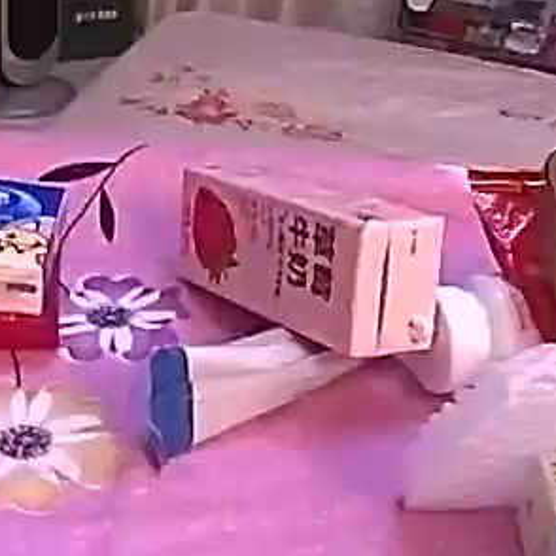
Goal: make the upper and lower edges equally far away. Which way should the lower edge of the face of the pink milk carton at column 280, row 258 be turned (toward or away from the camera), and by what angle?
turn it away from the camera by 1°
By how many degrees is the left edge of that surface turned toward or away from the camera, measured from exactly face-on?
away by 49°
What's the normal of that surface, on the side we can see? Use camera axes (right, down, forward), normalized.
(-0.76, 0.00, -0.65)
